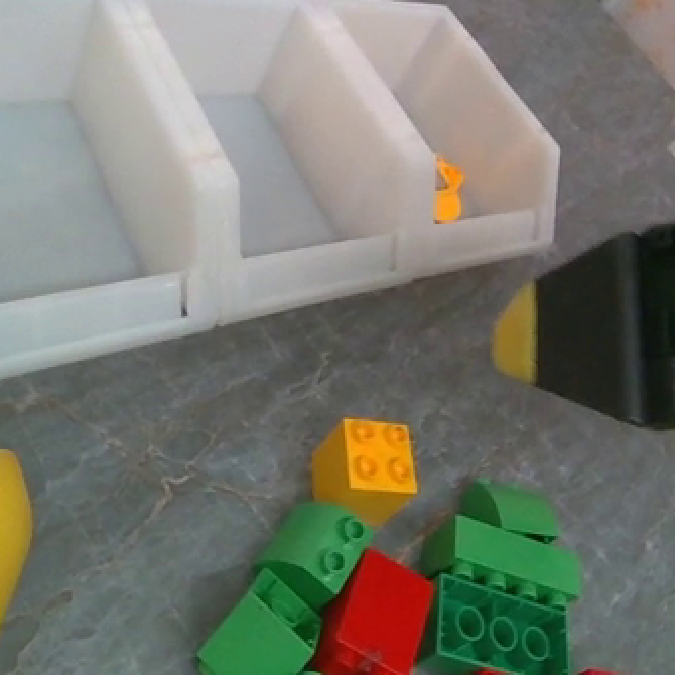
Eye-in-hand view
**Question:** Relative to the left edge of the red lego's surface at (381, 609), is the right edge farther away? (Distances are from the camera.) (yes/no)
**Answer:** Yes

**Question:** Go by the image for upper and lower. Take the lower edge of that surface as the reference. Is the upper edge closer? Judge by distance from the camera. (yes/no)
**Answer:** No

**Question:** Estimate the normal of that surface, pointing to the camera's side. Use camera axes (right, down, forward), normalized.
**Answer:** [0.39, -0.53, -0.75]

